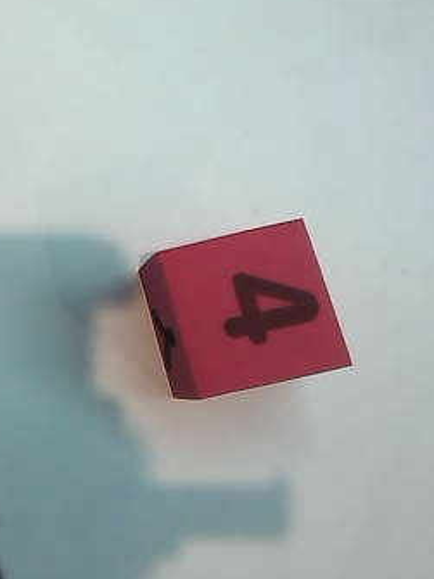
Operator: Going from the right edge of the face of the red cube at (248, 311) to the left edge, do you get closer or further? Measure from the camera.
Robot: closer
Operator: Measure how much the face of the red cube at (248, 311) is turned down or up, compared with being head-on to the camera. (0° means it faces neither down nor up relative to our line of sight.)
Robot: 6 degrees up
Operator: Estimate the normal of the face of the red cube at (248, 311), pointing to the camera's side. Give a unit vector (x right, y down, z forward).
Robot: [0.22, -0.13, -0.97]
